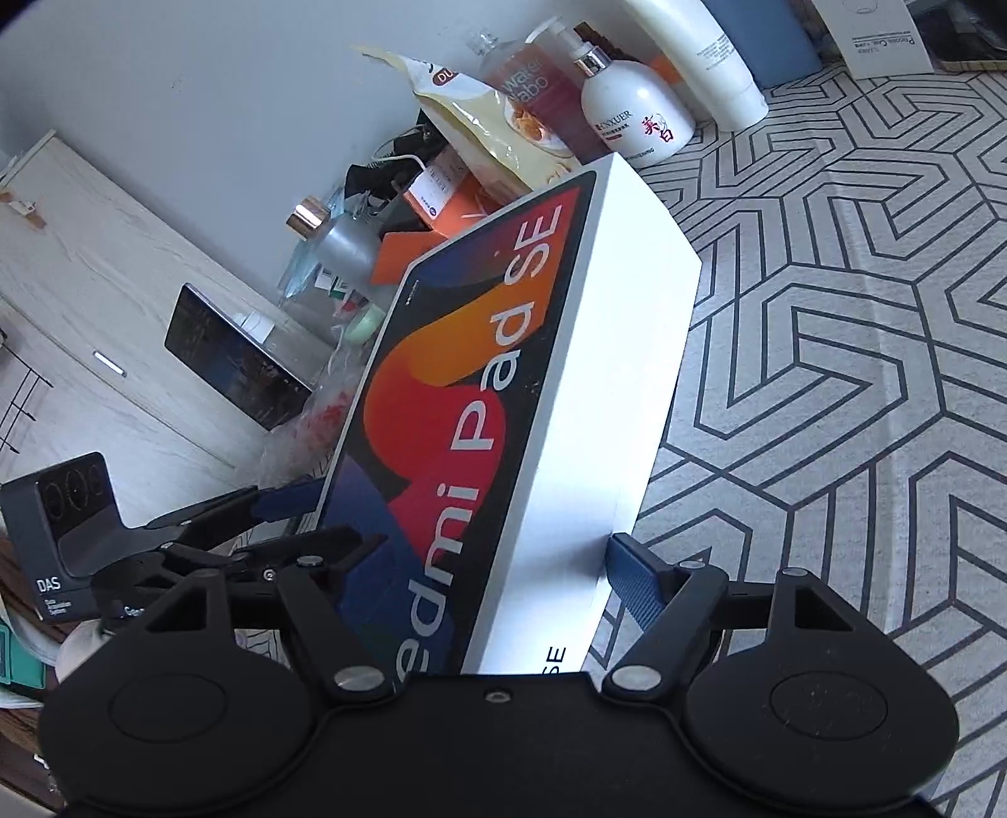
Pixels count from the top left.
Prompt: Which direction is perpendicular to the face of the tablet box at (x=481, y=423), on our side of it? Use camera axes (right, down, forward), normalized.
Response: x=-0.68, y=-0.39, z=-0.62

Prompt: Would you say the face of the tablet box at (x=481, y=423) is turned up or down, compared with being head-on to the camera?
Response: Up.

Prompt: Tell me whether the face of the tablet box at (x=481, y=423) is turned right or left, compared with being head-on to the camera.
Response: Left.

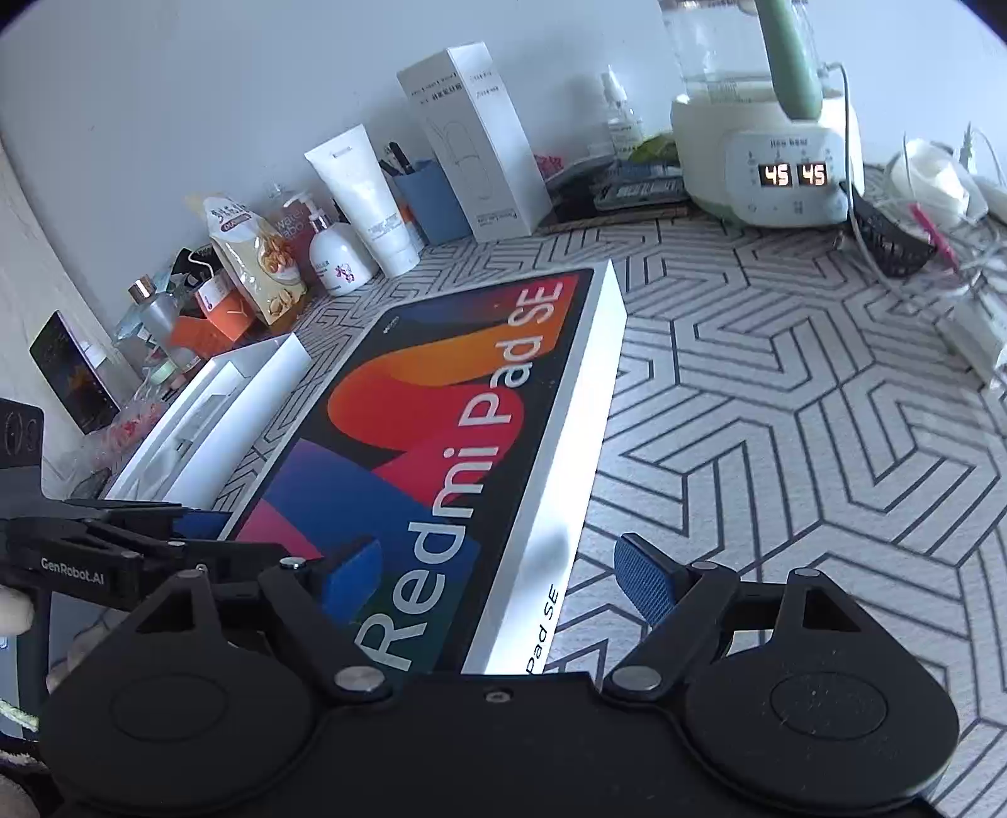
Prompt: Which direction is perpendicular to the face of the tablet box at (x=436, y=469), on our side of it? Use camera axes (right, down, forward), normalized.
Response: x=-0.36, y=-0.71, z=-0.61

